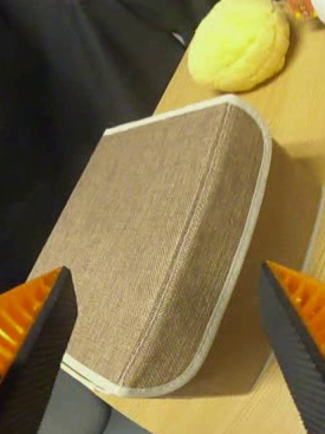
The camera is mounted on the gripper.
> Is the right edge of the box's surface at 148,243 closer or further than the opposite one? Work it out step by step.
Normal (right, down, forward): [-0.68, -0.38, -0.62]
Result: closer
